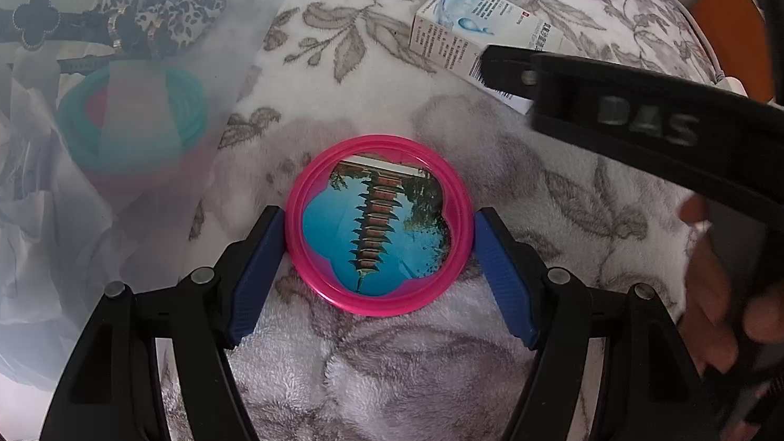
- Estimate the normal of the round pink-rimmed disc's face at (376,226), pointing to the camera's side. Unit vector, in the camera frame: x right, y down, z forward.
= x=0.06, y=-0.23, z=-0.97
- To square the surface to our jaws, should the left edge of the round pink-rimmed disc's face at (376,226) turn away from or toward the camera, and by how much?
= 0°
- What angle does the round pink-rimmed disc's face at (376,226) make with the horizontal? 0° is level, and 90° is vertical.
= 2°
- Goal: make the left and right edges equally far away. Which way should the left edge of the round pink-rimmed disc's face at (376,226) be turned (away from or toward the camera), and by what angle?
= Turn it 1° away from the camera
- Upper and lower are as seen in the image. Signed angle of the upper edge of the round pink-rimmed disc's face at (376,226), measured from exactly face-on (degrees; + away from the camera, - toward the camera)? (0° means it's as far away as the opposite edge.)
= 12
